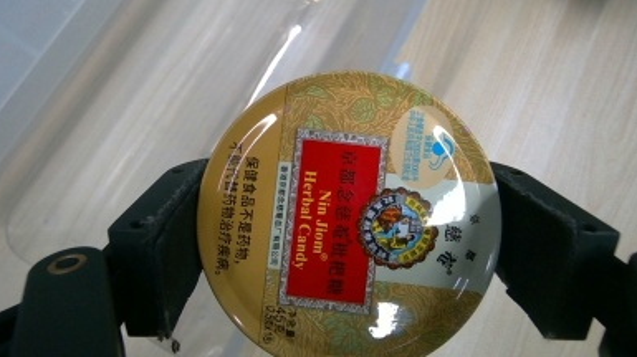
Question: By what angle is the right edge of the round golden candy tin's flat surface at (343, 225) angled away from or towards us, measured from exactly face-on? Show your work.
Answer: Normal (right, down, forward): (0.00, 0.00, -1.00)
Result: Away from us by 4 degrees

